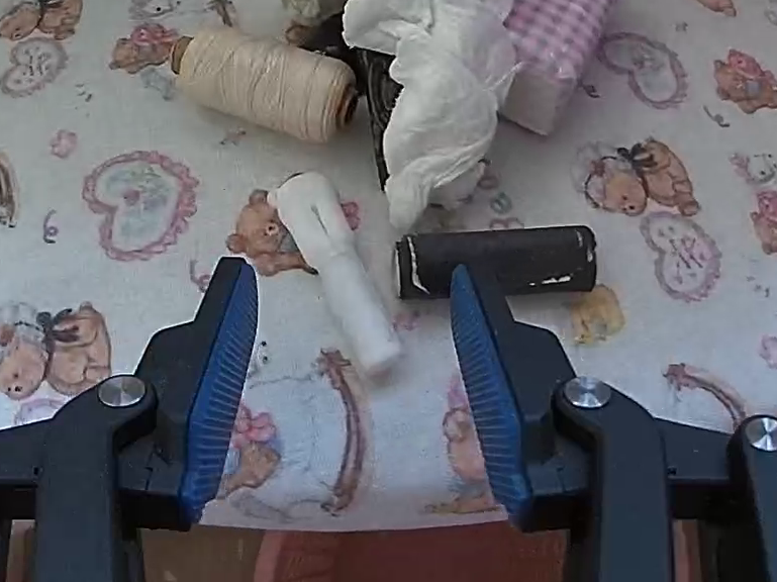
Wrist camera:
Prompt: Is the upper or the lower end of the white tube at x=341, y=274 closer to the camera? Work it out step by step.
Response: Ends: upper x=294, y=176; lower x=389, y=371
Axis, lower to upper (right, down, forward): x=-0.45, y=-0.88, z=0.17
Result: the lower end

